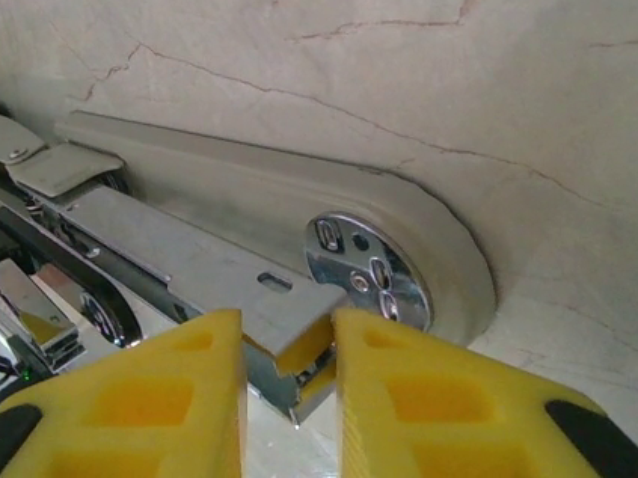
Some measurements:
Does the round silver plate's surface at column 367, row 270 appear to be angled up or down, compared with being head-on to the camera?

Down

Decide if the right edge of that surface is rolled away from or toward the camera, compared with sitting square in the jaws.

Toward

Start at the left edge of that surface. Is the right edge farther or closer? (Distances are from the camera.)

Closer

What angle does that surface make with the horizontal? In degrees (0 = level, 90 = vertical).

2°

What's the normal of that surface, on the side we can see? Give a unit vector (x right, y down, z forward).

(-0.68, 0.51, -0.53)

